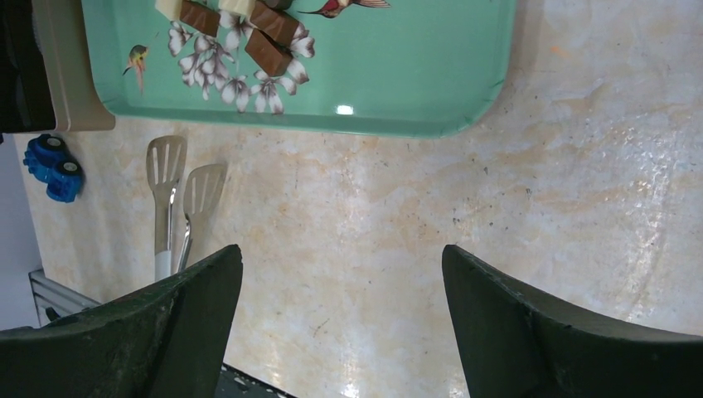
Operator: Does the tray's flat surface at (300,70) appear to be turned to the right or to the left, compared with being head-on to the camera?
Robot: to the left
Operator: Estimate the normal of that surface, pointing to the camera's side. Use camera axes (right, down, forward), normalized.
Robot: x=-0.49, y=0.21, z=-0.85
